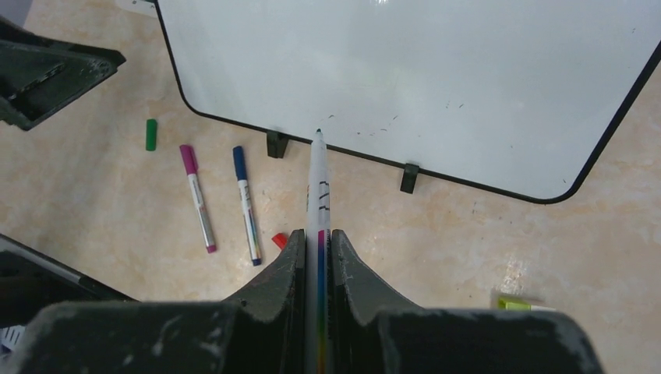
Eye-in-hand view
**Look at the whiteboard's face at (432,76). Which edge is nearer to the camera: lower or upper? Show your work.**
Normal (right, down, forward): x=-0.42, y=0.57, z=-0.70
Result: The upper edge

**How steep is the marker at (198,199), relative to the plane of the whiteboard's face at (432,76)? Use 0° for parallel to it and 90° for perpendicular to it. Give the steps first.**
Ends: lower (212,252); upper (184,144)
Axis, upper to lower (right, down, forward): x=0.33, y=0.92, z=-0.23
Other normal: x=-0.42, y=0.57, z=-0.70
Result: 33°

